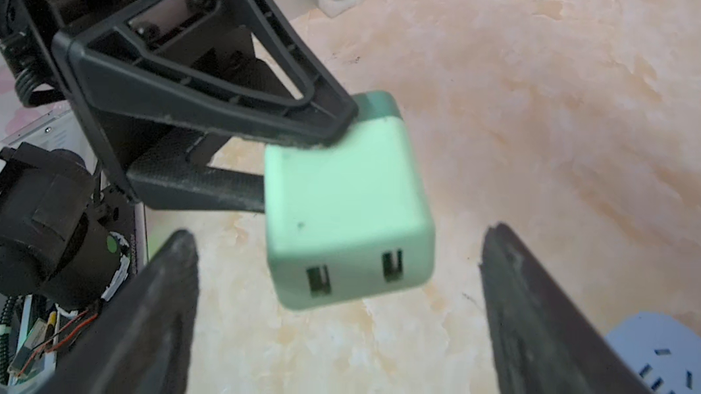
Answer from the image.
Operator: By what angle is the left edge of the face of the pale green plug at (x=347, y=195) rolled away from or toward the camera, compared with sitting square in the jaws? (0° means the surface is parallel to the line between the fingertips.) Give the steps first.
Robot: Normal (right, down, forward): (-0.08, -0.54, -0.84)
Line between the fingertips: (1.00, -0.01, 0.04)
Result: Away by 6 degrees.
